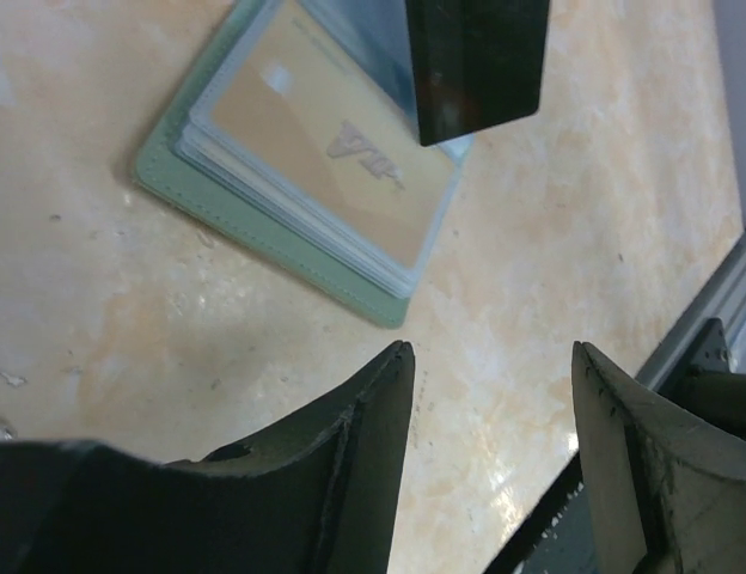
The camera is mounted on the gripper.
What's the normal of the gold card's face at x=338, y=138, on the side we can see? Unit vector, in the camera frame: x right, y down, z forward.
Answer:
(0.60, -0.05, -0.80)
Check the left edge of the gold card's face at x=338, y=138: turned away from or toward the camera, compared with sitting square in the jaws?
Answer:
Toward.
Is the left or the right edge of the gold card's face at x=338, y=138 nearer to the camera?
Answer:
Left.
